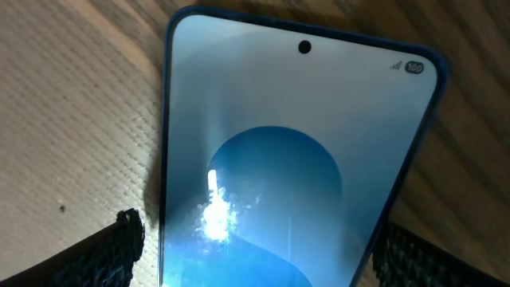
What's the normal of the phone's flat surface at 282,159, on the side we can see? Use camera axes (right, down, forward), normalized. x=-0.08, y=0.32, z=-0.95
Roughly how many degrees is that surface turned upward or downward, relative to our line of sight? 22° downward.
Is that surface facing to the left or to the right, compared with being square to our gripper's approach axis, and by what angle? 4° to the left.
